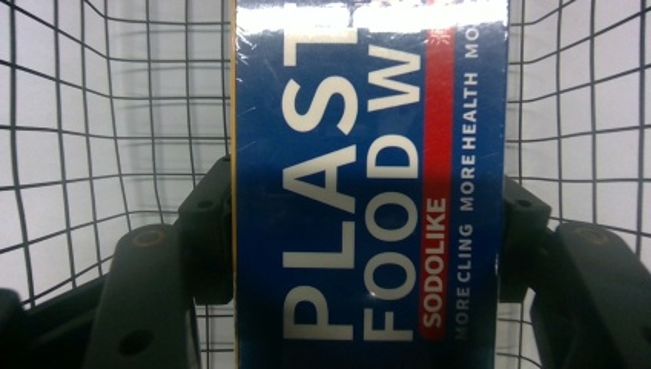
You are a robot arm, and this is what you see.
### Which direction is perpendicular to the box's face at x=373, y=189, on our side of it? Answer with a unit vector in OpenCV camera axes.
x=-0.02, y=0.08, z=-1.00

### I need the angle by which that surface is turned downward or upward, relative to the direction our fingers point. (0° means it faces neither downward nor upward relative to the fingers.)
Upward by 13°

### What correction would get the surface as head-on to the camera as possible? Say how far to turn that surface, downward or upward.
Turn it upward by 6°

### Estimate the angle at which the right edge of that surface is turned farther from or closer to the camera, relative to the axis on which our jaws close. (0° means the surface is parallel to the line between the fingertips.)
Closer to the camera by 1°

